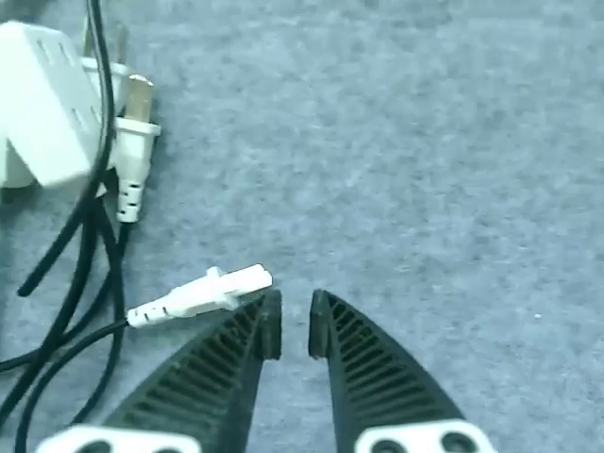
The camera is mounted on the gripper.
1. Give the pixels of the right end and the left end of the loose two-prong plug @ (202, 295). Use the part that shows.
(269, 271) and (127, 322)
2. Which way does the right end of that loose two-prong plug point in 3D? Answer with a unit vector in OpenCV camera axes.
(0.93, -0.34, -0.13)
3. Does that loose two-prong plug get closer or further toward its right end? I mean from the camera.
closer
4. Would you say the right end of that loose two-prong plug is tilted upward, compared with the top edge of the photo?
yes
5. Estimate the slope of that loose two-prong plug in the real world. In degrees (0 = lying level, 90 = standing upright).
5°
